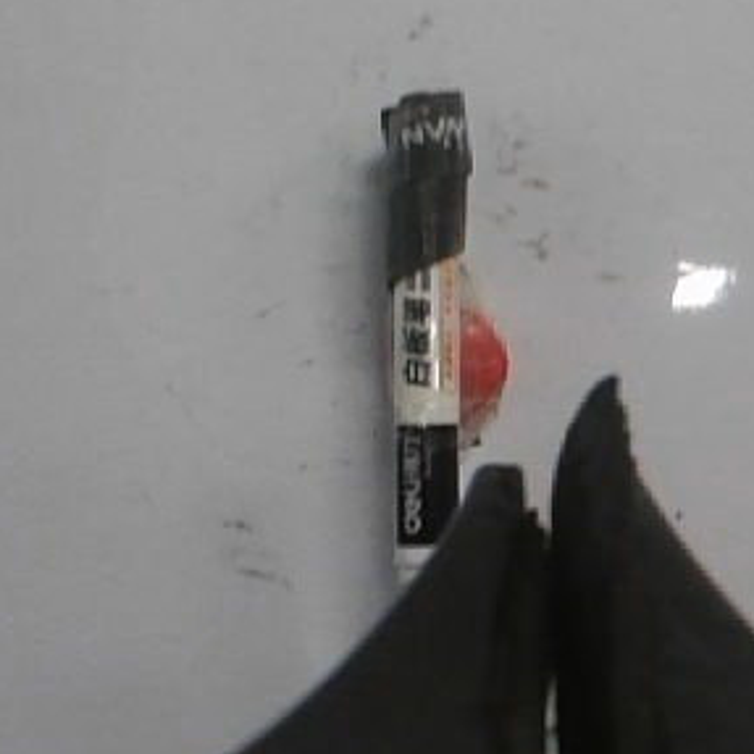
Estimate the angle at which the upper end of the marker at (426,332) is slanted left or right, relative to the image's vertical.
0°.
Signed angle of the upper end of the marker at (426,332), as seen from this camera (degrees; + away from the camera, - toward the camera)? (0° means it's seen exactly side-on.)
3
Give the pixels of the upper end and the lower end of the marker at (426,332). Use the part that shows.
(427,92) and (424,578)
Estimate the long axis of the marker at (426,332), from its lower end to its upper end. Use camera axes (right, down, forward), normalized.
[0.00, -1.00, 0.01]
